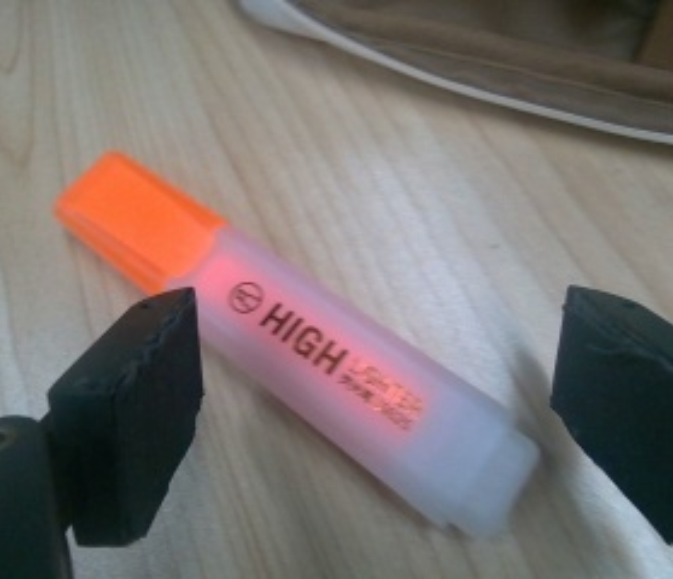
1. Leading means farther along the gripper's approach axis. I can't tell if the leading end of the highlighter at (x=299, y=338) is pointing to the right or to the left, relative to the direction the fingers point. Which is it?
left
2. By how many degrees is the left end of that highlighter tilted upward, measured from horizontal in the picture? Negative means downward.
37
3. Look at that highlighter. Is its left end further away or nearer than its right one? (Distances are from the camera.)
further away
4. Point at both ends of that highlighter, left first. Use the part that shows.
(x=82, y=171) and (x=517, y=505)
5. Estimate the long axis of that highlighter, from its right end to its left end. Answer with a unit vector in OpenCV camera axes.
(-0.78, -0.55, 0.31)
